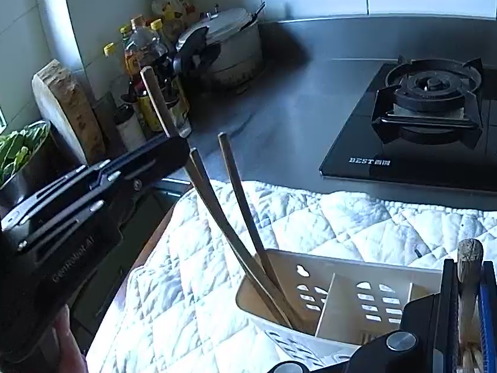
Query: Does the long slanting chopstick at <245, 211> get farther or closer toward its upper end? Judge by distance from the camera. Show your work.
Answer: Ends: upper <221, 132>; lower <277, 288>
Axis, lower to upper (right, down, forward): x=-0.31, y=-0.91, z=-0.27
Result: closer
